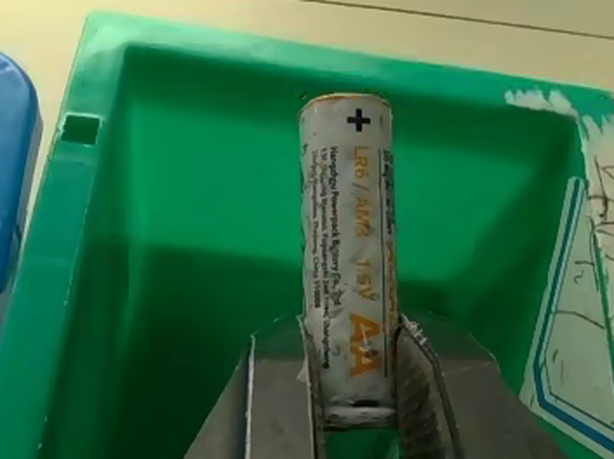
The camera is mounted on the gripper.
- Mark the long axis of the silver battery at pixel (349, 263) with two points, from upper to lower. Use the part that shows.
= (346, 94) and (351, 428)
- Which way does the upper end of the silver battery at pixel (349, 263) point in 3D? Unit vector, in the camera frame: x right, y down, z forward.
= (0.00, -0.92, 0.38)
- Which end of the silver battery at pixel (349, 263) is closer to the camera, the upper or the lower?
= lower
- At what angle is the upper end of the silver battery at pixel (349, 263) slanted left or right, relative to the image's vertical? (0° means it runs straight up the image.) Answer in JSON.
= {"direction": "left", "degrees": 1}
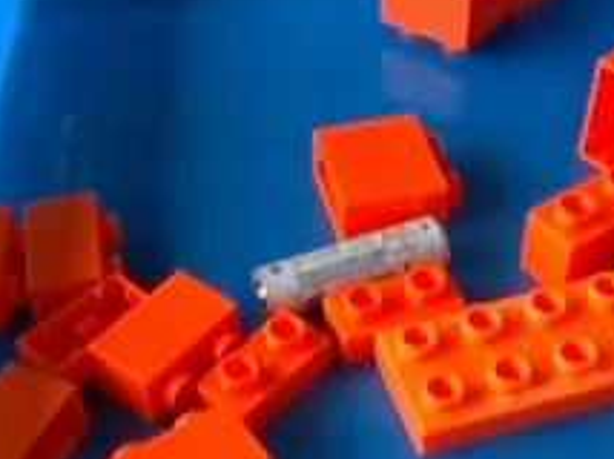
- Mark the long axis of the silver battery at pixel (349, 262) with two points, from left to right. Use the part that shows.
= (256, 292) and (444, 232)
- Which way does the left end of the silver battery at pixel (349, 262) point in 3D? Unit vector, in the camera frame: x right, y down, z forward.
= (-0.93, 0.29, -0.25)
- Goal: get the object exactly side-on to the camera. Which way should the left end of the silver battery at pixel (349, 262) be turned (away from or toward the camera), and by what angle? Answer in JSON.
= {"turn": "away", "degrees": 16}
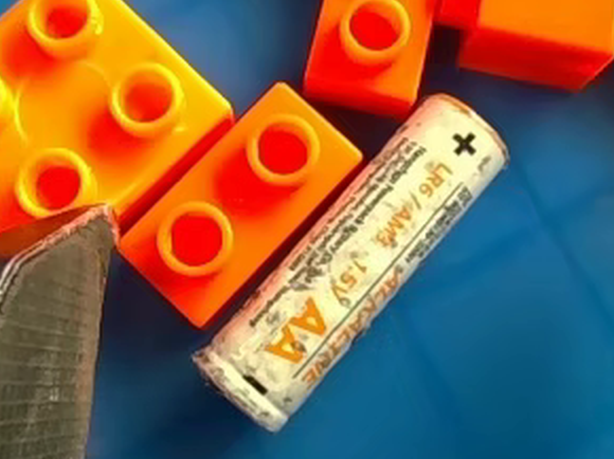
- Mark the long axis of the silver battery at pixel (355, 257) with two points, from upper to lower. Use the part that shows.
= (476, 114) and (233, 402)
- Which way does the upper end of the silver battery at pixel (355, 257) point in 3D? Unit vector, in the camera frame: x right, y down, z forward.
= (0.65, -0.75, 0.14)
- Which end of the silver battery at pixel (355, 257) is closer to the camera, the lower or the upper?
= lower
